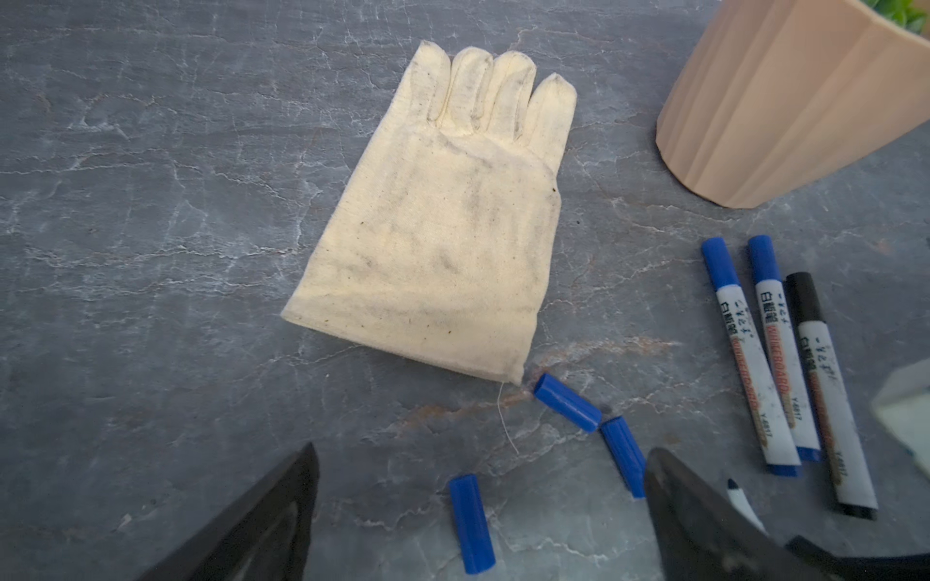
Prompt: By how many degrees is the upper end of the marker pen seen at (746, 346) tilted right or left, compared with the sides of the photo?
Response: left by 17°

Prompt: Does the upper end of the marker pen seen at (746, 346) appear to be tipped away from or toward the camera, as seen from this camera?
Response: away

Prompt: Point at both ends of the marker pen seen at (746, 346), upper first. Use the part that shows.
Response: (712, 238) and (787, 475)

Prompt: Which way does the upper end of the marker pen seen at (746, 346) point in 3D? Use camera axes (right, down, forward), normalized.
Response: [0.01, -0.92, 0.39]

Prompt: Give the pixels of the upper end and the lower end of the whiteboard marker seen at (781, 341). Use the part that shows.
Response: (756, 236) and (809, 461)

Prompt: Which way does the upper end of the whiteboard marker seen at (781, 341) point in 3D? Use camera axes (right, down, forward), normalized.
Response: [0.18, -0.89, 0.42]

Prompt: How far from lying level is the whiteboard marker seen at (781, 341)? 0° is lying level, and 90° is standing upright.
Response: 1°

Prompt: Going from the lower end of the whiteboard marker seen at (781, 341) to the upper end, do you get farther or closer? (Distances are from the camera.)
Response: farther

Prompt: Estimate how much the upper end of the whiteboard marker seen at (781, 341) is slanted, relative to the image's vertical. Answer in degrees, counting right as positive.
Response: -13

